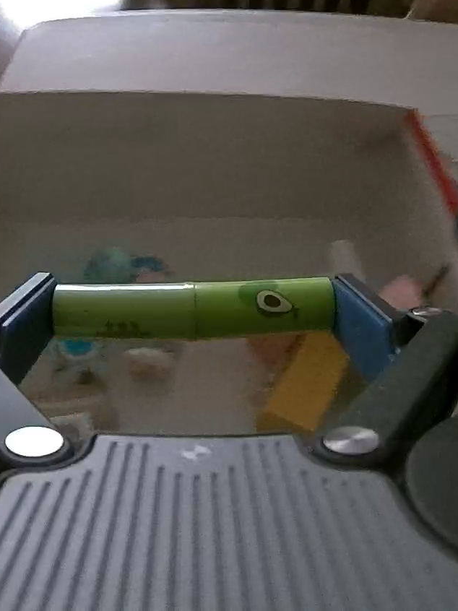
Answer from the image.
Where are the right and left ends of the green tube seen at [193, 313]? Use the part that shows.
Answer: [334, 304] and [52, 316]
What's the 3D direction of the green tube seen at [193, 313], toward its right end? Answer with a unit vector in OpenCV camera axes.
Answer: (0.99, -0.05, 0.12)
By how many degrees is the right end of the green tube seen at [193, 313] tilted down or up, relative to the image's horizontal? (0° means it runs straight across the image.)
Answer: Up by 2°.
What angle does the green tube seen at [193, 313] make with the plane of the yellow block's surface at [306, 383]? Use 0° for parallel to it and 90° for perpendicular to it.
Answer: 1°.
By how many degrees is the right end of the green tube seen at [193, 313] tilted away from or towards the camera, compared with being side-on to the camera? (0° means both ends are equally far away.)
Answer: Away by 4°.
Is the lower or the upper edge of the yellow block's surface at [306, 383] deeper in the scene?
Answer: Upper.
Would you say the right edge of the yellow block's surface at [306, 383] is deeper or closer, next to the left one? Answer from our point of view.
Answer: Deeper.
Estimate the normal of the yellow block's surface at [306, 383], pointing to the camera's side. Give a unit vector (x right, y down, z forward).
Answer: (0.10, -0.47, -0.88)
